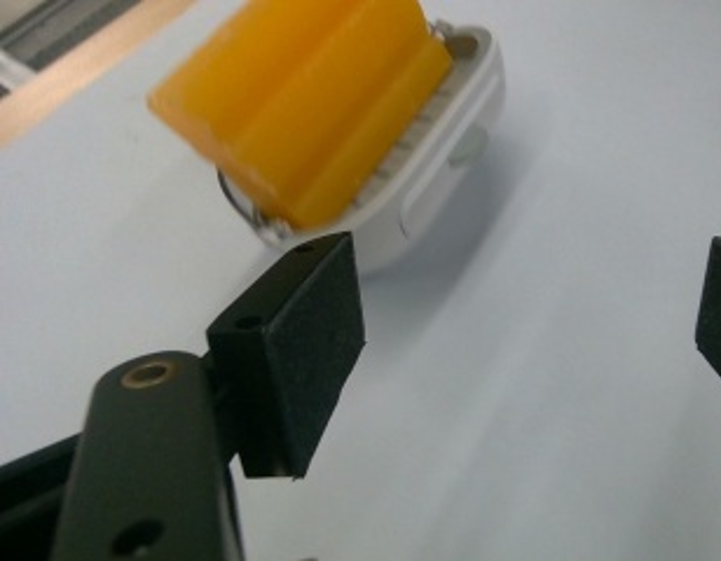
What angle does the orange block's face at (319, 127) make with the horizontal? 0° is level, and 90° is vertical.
56°

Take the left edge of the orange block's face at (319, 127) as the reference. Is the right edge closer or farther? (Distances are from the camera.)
farther

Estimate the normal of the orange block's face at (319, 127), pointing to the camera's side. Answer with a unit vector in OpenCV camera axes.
x=0.53, y=0.09, z=-0.84

